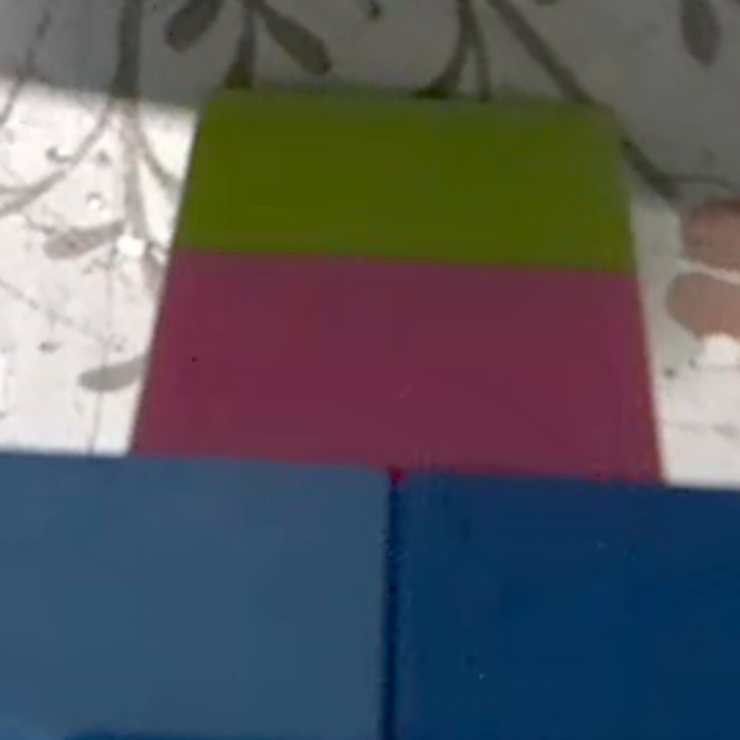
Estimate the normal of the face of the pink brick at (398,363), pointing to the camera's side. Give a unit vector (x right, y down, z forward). x=-0.04, y=-0.74, z=-0.67
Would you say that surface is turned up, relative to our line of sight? Yes.
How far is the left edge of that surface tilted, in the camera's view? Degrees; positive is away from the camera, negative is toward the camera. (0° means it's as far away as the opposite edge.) 3
